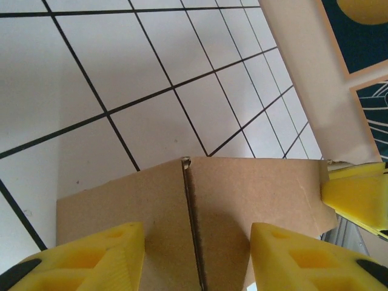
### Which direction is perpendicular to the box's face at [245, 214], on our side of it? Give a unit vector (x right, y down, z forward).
(0.69, -0.22, -0.69)

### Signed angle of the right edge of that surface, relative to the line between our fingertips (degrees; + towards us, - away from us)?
-44

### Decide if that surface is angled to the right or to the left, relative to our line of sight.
to the right

